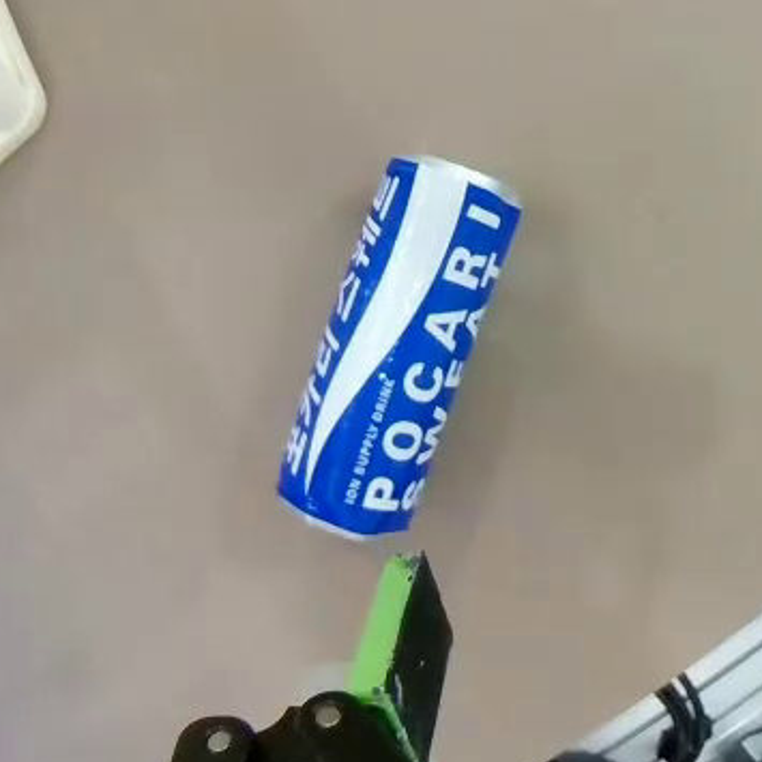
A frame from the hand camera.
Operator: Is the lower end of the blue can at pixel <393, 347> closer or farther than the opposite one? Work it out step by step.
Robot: Ends: lower <333, 531>; upper <460, 166>
Axis, upper to lower (right, down, forward): [-0.32, 0.93, 0.18]
Result: farther
